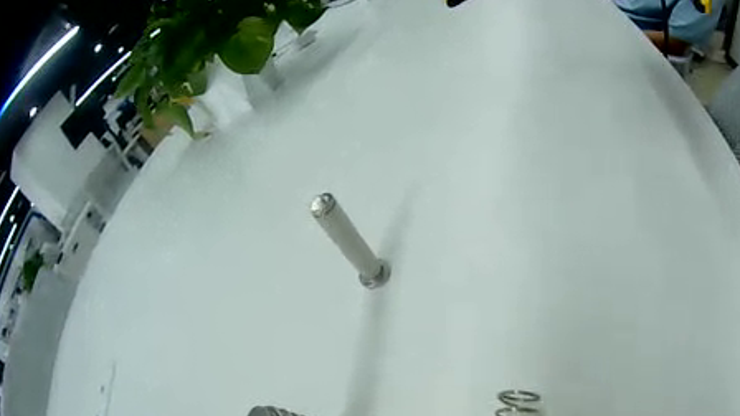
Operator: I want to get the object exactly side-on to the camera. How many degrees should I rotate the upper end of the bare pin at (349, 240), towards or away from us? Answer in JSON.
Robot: {"turn": "away", "degrees": 43}
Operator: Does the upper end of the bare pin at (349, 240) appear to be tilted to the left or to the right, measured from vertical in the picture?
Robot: Left
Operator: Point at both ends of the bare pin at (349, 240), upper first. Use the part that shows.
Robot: (316, 196) and (382, 284)
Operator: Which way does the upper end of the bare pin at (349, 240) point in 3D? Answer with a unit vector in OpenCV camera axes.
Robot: x=-0.40, y=-0.66, z=-0.63
